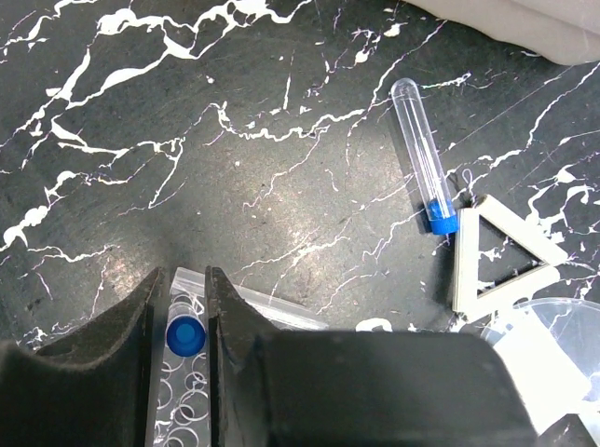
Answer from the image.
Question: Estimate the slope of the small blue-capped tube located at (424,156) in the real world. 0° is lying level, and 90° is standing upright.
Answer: 0°

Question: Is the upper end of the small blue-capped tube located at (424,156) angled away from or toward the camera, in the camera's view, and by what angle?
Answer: Toward the camera by 2°

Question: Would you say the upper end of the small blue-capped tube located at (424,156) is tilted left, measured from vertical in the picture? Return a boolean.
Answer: True

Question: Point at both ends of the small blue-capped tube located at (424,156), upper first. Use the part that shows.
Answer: (402,78) and (445,234)

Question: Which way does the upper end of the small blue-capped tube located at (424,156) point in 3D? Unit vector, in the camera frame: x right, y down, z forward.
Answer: [-0.28, -0.96, -0.11]

